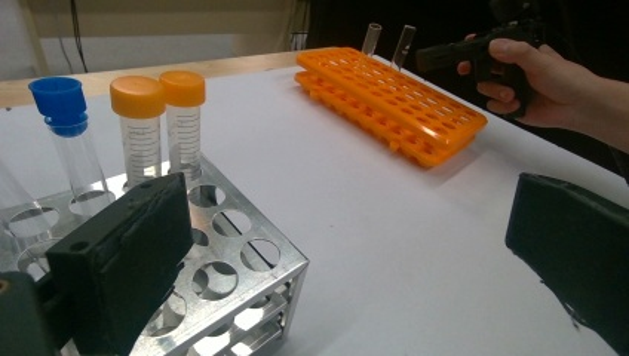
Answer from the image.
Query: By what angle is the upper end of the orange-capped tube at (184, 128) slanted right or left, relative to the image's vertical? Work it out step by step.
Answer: Ends: upper (182, 71); lower (186, 183)
Result: left by 2 deg
